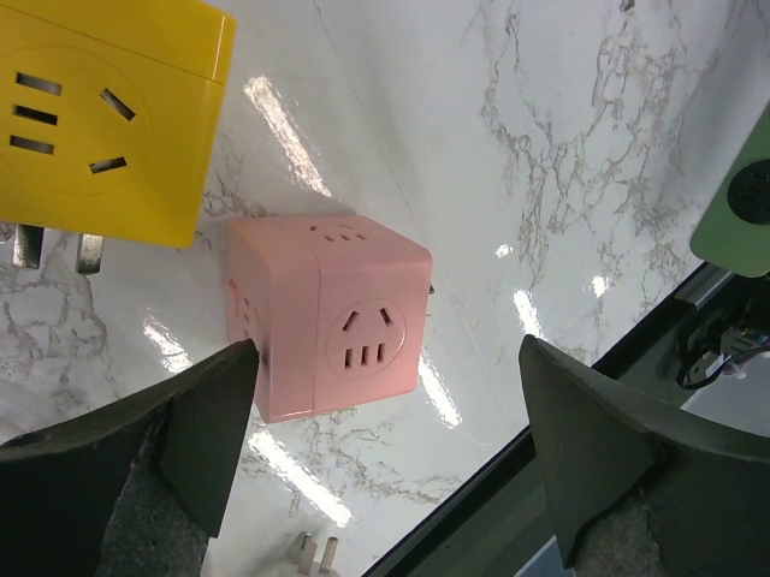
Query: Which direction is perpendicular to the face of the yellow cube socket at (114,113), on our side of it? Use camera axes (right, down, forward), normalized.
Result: x=0.51, y=0.35, z=-0.79
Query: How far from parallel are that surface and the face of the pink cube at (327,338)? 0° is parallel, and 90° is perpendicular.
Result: 3 degrees.
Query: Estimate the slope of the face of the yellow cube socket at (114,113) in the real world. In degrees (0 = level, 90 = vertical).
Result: 2 degrees.
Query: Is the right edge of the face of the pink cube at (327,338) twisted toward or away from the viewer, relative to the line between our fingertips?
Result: Away.
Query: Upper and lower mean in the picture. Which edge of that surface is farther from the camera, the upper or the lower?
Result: Lower.
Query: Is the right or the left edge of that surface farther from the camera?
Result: Right.
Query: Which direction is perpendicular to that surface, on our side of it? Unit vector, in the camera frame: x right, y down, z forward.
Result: x=0.46, y=0.35, z=-0.81
